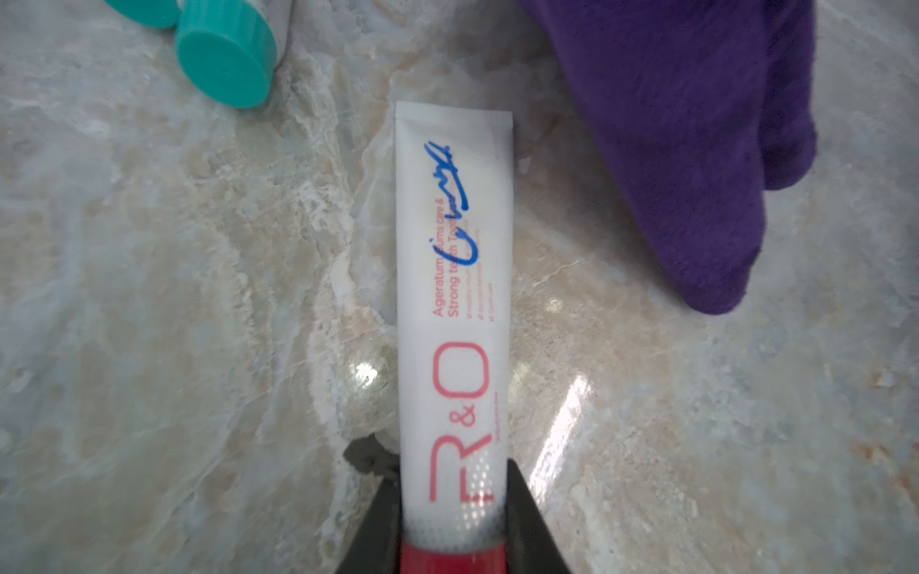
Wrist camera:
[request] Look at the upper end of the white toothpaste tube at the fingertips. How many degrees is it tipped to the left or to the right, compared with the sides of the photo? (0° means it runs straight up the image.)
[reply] 1° left
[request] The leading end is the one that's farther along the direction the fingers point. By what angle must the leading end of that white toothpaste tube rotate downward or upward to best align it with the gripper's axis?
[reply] turn it 52° down
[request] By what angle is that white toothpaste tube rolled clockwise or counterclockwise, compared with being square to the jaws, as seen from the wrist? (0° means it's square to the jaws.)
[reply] 1° CCW
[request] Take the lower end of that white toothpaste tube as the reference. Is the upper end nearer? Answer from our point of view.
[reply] nope
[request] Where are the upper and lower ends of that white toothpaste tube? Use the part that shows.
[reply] (450, 101) and (459, 572)
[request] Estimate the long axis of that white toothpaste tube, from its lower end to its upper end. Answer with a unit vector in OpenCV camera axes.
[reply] [-0.02, -0.98, 0.20]
